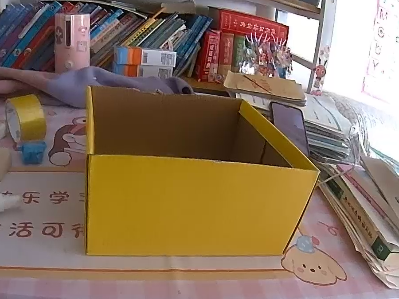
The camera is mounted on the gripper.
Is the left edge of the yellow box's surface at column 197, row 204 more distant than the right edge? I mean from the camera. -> Nope
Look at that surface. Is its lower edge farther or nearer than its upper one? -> Farther
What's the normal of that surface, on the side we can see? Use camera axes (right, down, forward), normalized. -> x=0.28, y=0.47, z=-0.84
